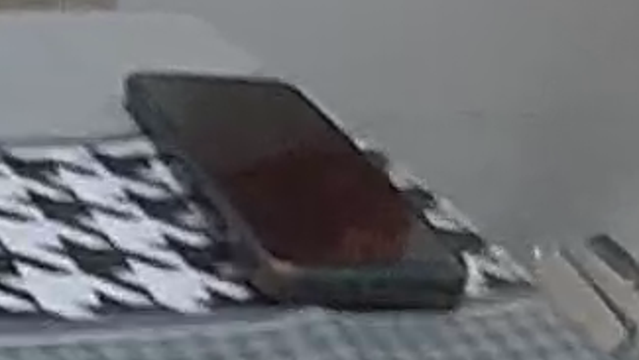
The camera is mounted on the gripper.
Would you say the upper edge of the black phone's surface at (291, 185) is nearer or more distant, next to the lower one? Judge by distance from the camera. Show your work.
Normal (right, down, forward): [0.18, -0.91, -0.37]
Result: more distant
